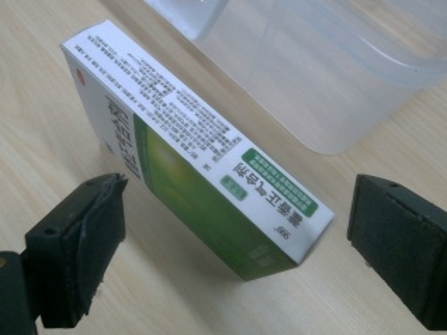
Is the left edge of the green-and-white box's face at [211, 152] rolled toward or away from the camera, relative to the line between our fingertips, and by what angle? Toward by 4 deg
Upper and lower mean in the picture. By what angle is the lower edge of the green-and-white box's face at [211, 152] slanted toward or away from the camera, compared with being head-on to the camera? Toward by 25 deg
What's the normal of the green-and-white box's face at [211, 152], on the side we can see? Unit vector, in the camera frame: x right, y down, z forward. x=0.12, y=-0.37, z=-0.92
